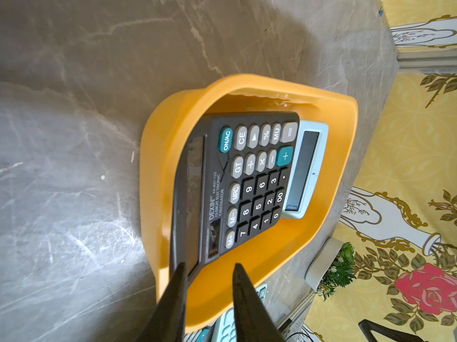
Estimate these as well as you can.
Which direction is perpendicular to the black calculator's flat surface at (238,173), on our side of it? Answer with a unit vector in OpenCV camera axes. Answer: [0.66, 0.34, -0.66]
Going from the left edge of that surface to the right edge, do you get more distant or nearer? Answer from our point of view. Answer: More distant.
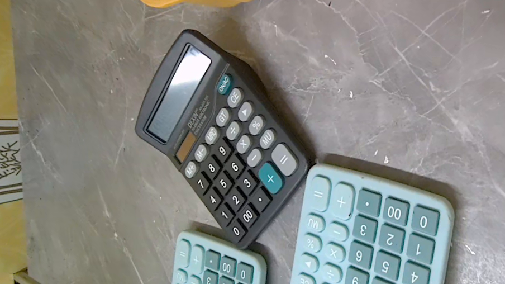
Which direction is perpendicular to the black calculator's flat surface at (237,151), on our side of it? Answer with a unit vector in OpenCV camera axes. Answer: [-0.69, 0.19, -0.69]
